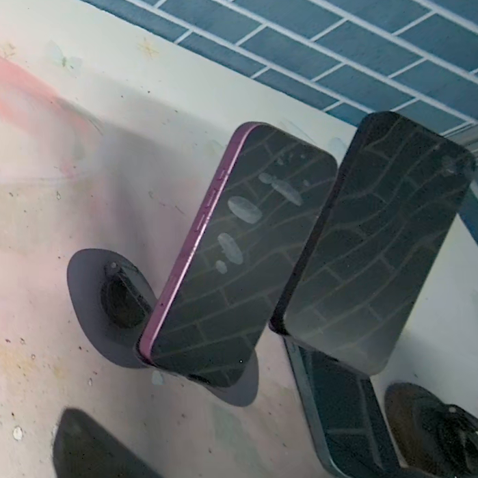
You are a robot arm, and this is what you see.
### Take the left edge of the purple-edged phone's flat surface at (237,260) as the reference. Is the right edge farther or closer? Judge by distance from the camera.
Farther

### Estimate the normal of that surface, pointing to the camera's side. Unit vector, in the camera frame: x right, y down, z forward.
x=0.72, y=0.24, z=-0.65

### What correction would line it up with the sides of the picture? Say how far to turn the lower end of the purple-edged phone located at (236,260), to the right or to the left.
Turn it 24° right

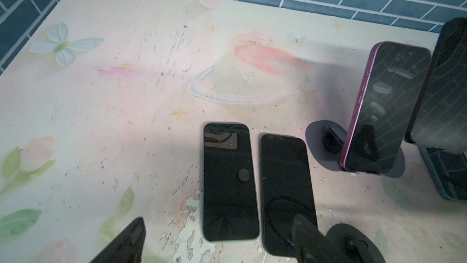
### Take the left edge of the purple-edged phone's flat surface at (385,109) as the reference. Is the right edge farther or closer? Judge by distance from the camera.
Farther

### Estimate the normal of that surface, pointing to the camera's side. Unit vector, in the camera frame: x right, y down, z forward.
x=0.14, y=0.24, z=-0.96

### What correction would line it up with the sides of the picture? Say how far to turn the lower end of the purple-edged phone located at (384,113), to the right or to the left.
Turn it 18° right

